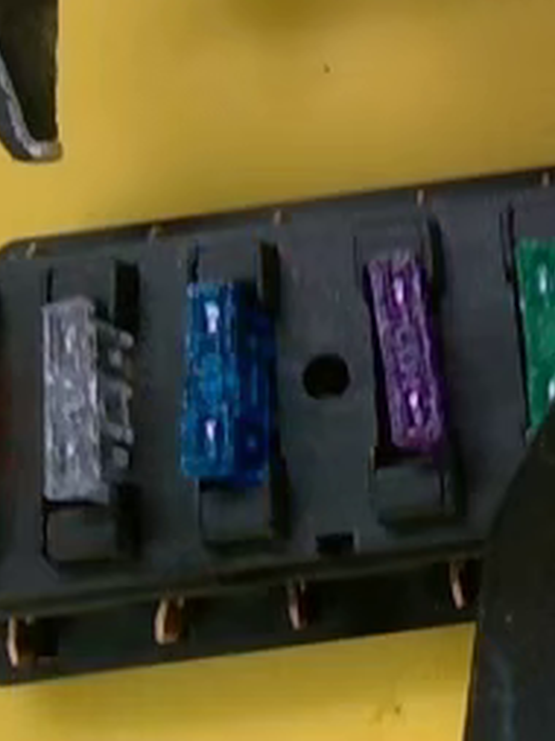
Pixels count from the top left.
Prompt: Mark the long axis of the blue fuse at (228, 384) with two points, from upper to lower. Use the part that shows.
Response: (234, 284) and (221, 487)

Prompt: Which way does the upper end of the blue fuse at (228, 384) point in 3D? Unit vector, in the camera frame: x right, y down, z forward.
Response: [0.02, -0.96, 0.26]

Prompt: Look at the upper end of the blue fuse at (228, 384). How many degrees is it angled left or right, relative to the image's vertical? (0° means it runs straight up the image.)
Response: Right by 4 deg

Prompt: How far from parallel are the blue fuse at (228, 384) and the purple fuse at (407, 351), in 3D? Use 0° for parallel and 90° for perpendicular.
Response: 9 deg

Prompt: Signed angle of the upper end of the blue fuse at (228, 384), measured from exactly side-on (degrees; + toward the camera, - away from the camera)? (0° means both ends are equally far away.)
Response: -15

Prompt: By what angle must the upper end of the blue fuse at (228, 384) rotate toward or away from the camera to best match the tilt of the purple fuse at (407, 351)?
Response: Turn it toward the camera by 1 deg

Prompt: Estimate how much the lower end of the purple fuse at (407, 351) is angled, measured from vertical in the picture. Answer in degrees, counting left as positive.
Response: -9

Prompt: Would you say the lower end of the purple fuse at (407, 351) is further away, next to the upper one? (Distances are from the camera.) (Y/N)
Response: N

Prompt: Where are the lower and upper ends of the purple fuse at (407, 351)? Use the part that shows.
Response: (423, 452) and (391, 253)

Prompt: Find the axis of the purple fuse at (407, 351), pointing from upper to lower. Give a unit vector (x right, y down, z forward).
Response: [0.13, 0.96, -0.24]

